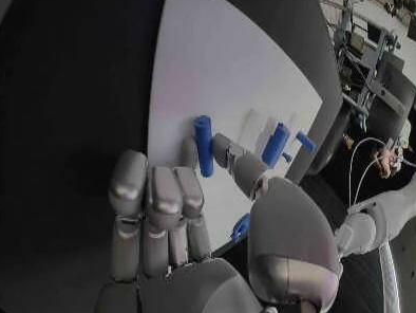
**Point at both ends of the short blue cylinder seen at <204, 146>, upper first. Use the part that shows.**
<201, 115> and <207, 177>

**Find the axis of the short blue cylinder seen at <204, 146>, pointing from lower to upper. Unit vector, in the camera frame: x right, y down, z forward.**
x=-0.08, y=-0.74, z=-0.67

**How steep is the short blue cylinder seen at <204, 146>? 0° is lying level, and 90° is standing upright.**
2°.

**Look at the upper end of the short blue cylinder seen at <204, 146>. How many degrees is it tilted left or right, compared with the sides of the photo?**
6° left.

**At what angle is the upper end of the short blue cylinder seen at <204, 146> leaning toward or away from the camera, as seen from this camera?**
40° toward.

